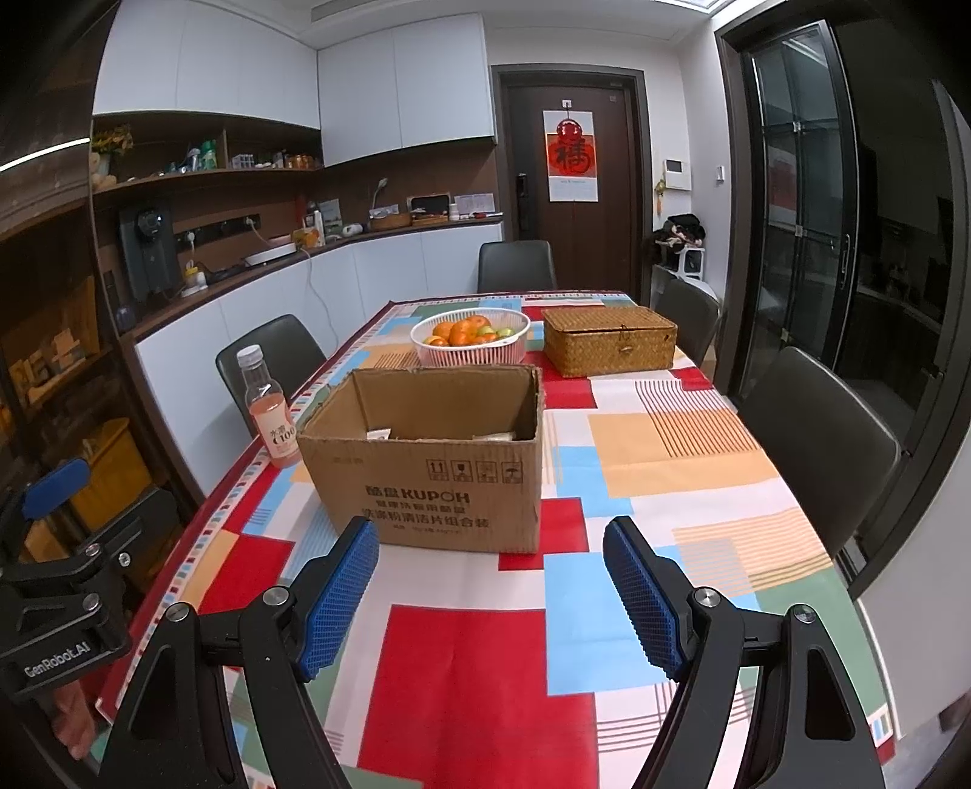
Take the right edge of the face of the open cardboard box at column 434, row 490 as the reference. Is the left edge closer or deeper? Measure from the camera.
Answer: deeper
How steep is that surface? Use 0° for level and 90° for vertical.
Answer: 90°
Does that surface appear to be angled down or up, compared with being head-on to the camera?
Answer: down
